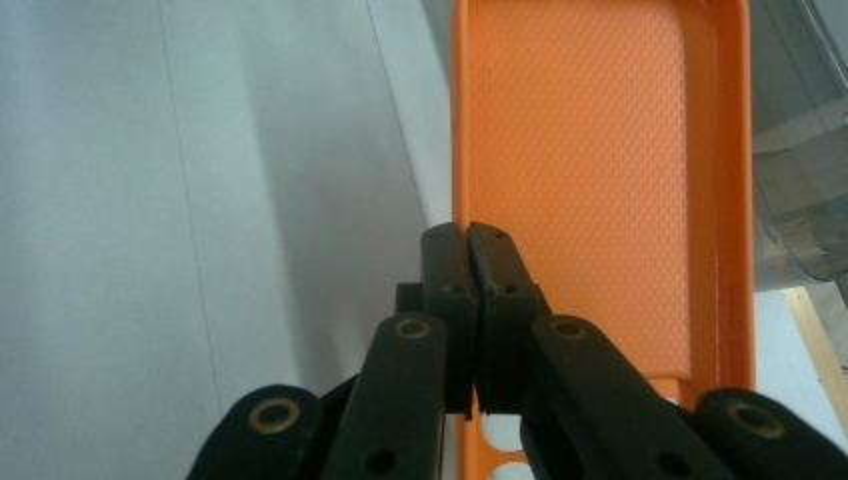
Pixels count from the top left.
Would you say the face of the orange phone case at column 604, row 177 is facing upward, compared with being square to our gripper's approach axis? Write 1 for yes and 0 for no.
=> 1
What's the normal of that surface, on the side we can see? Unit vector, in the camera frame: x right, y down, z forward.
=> x=0.07, y=0.04, z=-1.00
